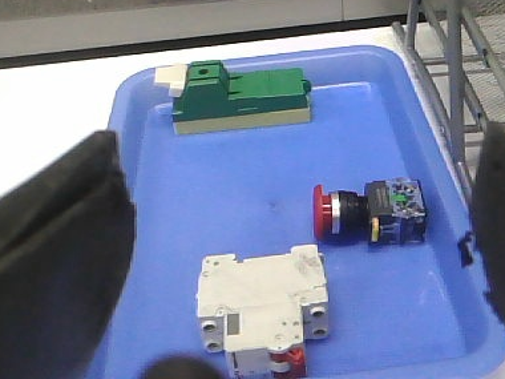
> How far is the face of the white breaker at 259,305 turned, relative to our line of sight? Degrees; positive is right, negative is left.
-7
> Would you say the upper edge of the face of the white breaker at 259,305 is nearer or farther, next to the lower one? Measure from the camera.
farther
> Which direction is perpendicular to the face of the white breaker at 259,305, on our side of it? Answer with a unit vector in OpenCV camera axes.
[-0.10, -0.69, -0.72]
